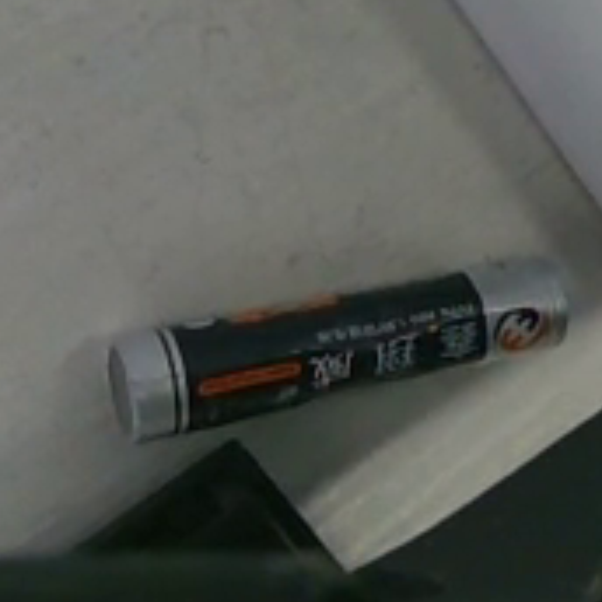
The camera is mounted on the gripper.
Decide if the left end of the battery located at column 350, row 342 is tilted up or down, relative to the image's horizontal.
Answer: Down
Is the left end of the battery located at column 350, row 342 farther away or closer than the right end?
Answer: Closer
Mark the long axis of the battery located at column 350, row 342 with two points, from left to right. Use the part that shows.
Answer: column 110, row 392 and column 567, row 297
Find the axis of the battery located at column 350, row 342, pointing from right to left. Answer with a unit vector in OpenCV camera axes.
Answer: [-0.94, 0.17, -0.30]
